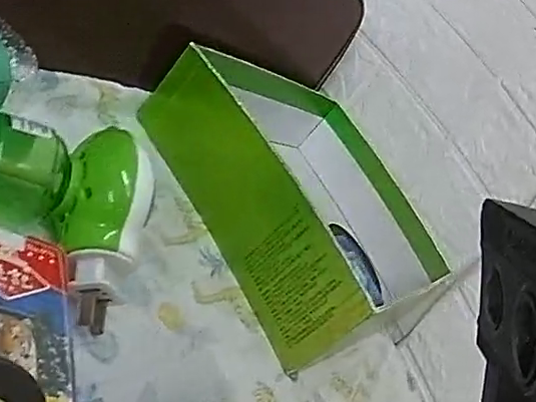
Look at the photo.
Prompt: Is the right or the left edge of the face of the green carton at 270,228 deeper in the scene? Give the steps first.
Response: Normal (right, down, forward): x=-0.47, y=0.01, z=-0.88
Result: Left.

